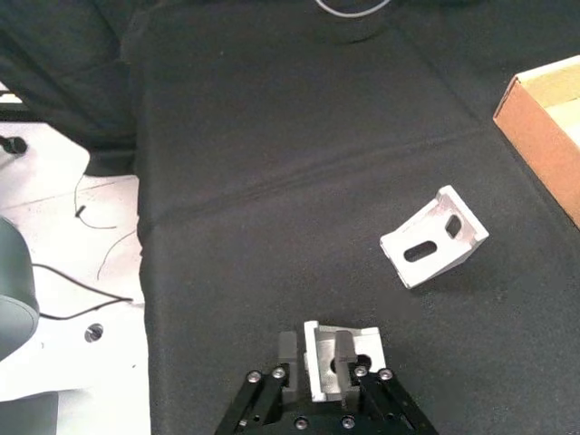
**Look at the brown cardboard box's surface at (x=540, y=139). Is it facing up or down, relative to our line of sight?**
down

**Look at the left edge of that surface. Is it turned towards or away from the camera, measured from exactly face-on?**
away

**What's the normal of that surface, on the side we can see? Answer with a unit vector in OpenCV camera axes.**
[-0.95, 0.30, -0.03]

